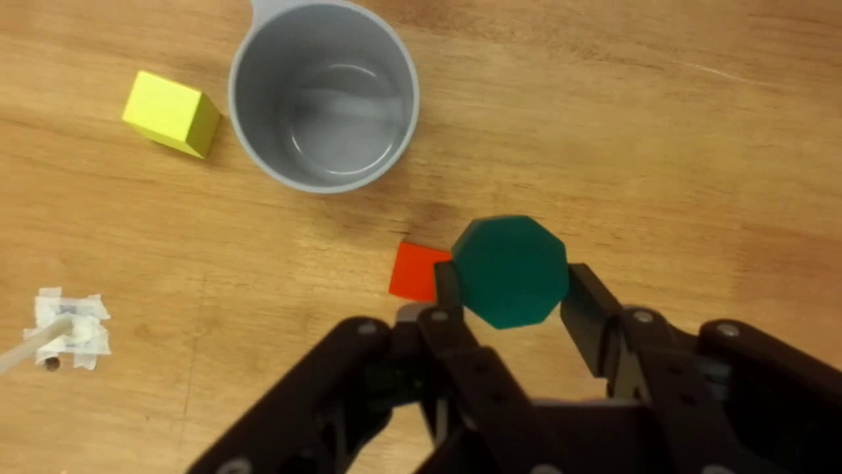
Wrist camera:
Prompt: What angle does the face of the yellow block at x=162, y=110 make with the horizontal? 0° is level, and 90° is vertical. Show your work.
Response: Normal (right, down, forward): [-0.01, 0.01, -1.00]
Up: [0.01, 0.04, -1.00]
Result: 2 degrees

